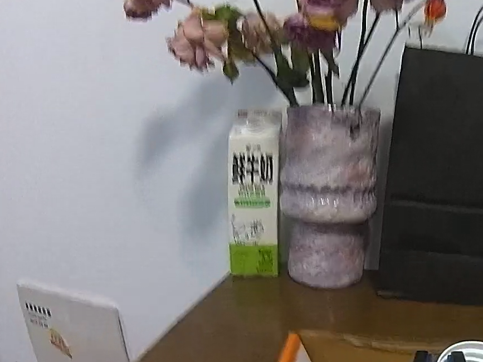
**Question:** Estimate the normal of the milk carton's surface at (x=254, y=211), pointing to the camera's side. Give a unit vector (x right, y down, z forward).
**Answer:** x=-0.20, y=0.13, z=-0.97

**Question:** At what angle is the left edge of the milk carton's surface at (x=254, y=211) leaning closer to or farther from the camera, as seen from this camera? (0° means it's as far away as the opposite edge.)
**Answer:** 10 deg farther

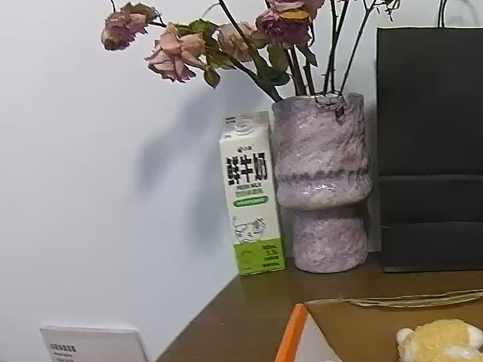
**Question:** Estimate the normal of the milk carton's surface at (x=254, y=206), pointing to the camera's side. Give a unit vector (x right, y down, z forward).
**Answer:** x=-0.19, y=0.09, z=-0.98

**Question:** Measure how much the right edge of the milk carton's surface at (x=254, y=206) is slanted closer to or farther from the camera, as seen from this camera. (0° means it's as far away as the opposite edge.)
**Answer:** 9 deg closer

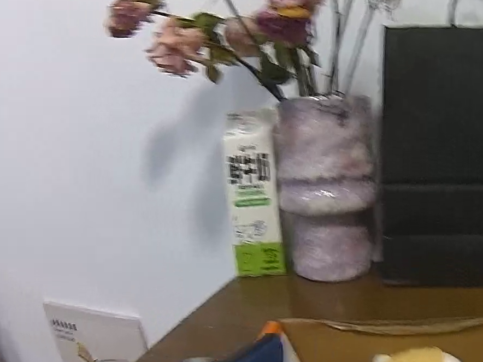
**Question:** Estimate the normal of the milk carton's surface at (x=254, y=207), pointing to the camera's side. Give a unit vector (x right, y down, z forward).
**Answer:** x=-0.26, y=0.11, z=-0.96

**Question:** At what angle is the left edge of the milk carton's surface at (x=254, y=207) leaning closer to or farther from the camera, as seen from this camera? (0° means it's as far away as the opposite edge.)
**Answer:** 13 deg farther

